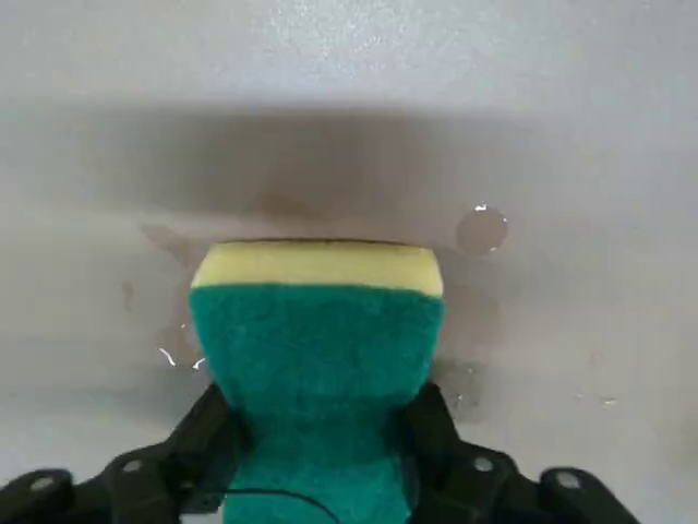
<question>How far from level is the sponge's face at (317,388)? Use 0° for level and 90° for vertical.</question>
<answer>1°.</answer>
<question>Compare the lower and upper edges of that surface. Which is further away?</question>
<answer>Lower.</answer>
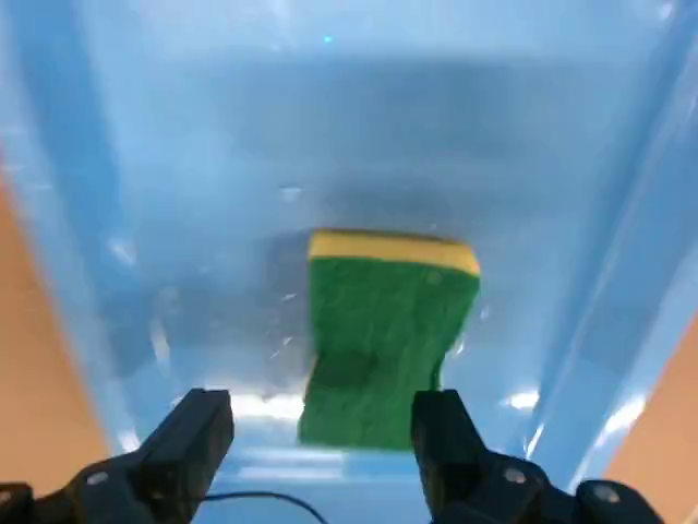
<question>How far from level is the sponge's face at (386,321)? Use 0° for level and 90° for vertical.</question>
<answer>4°.</answer>
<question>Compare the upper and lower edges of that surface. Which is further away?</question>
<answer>Lower.</answer>
